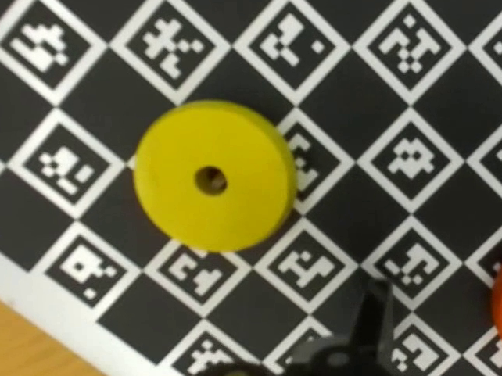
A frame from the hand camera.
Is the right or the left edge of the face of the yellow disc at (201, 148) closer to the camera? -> Right
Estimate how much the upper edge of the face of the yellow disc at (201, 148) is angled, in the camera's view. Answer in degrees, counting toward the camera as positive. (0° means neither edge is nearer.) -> 10
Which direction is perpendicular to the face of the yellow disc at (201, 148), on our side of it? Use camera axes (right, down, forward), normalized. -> x=-0.24, y=0.23, z=-0.94
